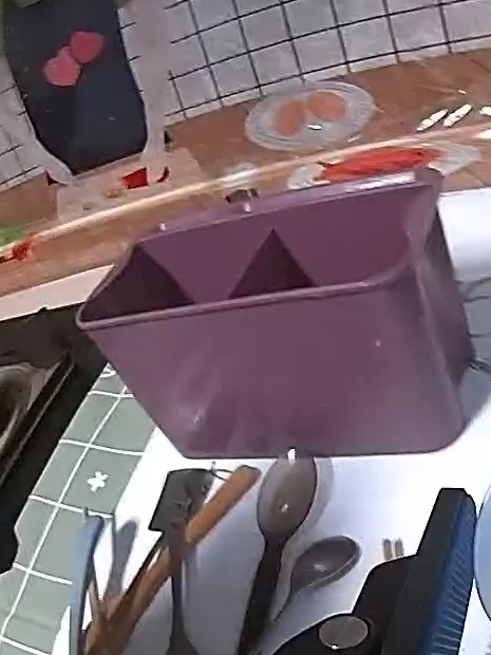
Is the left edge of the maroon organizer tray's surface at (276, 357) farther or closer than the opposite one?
Farther

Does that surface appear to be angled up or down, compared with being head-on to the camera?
Down

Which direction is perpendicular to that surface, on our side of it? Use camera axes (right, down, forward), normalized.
[-0.37, 0.67, -0.64]

